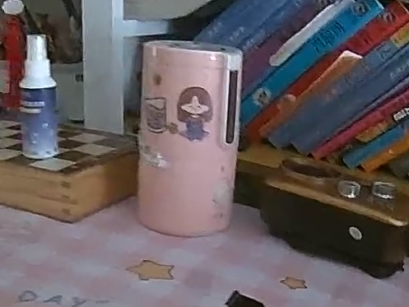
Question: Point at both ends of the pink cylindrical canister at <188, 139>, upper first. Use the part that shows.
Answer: <194, 42> and <181, 236>

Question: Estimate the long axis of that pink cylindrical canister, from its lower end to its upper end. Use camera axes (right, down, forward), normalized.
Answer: (0.09, -0.97, -0.24)

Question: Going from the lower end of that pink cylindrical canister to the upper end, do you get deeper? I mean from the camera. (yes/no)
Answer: No.

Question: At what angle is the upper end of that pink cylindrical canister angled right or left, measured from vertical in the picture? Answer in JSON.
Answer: {"direction": "right", "degrees": 4}

